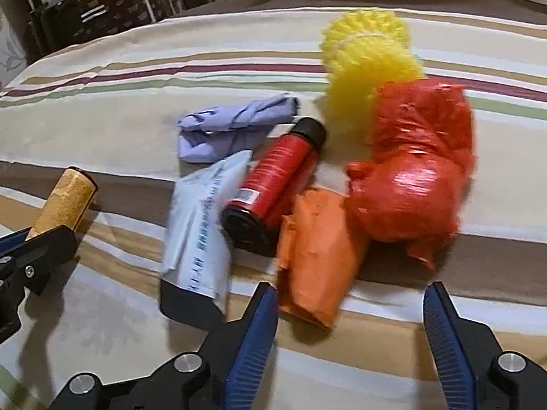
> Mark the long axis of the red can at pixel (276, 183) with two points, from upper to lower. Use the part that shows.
(317, 120) and (237, 246)
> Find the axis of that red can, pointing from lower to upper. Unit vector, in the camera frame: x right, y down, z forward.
[0.45, -0.72, 0.53]
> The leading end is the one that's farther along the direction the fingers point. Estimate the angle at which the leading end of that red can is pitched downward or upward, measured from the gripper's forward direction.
up by 34°
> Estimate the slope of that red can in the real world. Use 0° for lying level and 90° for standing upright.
3°
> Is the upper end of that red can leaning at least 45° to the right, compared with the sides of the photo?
no
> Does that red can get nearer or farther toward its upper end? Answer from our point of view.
farther
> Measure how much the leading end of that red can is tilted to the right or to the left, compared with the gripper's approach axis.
right by 23°
